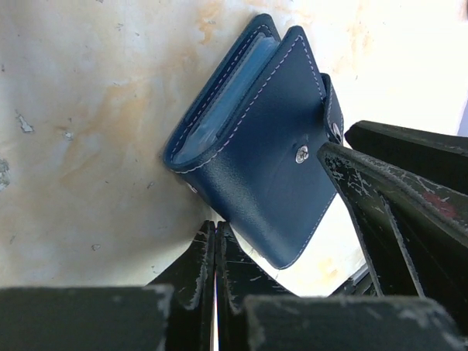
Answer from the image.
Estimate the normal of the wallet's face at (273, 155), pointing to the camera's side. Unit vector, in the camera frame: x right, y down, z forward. [0.71, 0.28, -0.65]
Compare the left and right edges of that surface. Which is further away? The right edge
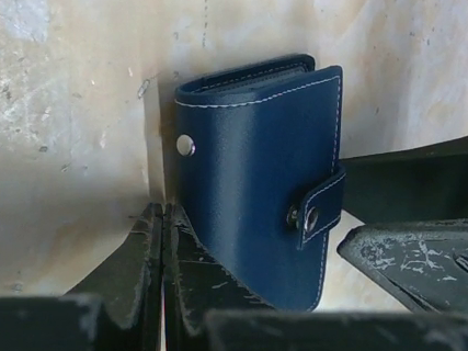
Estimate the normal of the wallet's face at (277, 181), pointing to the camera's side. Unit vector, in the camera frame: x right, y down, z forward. [0.74, 0.26, -0.62]
